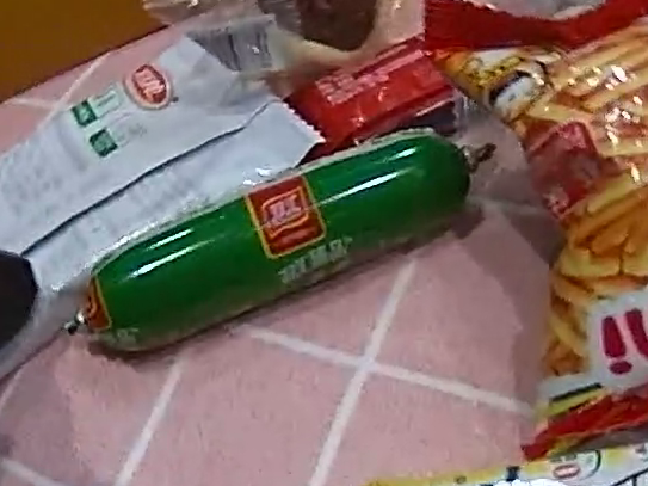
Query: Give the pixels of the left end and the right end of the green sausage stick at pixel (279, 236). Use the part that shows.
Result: (73, 334) and (491, 146)
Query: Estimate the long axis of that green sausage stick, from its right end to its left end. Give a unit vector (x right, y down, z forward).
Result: (-0.91, 0.40, -0.09)
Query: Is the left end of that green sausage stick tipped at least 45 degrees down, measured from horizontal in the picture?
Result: no
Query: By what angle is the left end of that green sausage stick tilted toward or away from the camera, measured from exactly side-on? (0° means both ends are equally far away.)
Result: 3 degrees toward the camera
